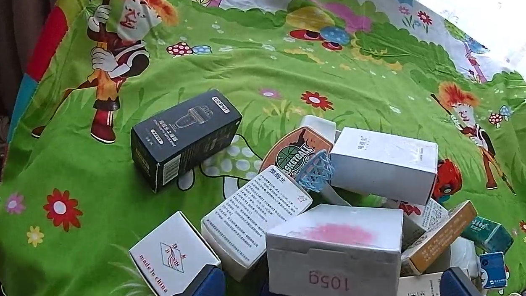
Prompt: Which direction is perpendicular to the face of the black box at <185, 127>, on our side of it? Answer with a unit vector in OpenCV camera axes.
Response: (0.36, -0.58, -0.73)

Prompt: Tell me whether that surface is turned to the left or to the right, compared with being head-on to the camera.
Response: To the right

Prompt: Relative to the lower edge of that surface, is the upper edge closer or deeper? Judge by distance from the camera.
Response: Deeper

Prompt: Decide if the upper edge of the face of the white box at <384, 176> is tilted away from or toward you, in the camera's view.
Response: Toward me

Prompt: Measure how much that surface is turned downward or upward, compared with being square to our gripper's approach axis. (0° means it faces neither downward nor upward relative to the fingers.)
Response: Downward by 28 degrees

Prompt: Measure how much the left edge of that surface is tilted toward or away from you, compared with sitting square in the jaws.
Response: Away from me by 19 degrees

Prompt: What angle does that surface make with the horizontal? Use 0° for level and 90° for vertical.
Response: 85 degrees

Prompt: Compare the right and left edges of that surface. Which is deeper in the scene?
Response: The left edge

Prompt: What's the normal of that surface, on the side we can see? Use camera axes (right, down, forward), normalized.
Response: (-0.51, 0.53, -0.68)

